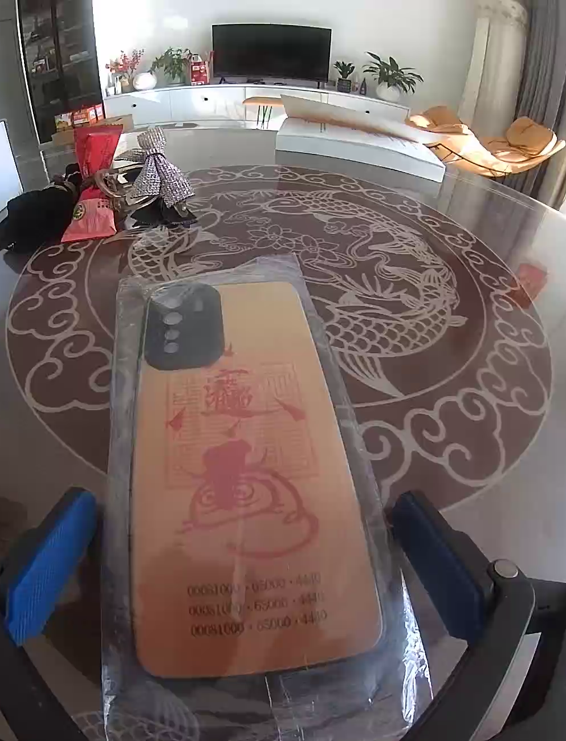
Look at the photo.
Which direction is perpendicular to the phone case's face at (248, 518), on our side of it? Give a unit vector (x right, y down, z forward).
(0.08, -0.61, -0.79)
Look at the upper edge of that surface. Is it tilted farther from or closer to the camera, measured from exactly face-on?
farther
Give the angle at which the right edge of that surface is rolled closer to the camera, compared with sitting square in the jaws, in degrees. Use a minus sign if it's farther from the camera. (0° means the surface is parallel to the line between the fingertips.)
1
